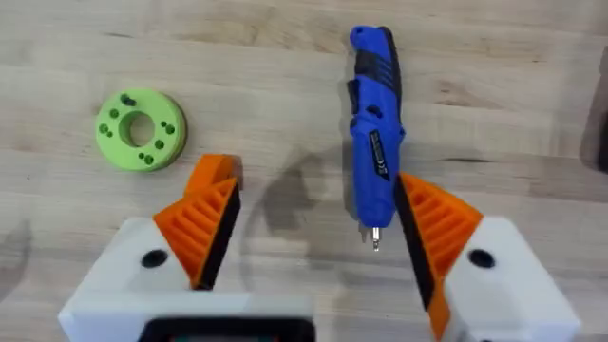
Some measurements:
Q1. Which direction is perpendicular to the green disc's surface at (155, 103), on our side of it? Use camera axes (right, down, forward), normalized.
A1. [-0.02, -0.01, -1.00]

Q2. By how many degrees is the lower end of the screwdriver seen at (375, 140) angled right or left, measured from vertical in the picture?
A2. 0°

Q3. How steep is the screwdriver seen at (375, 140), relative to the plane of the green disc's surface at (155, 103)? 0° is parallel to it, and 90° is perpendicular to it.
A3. 3°

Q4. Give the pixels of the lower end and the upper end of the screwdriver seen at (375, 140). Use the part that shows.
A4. (376, 250) and (374, 24)

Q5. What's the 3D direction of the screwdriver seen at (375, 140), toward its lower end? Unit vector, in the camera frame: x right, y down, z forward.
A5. [-0.01, 1.00, -0.07]

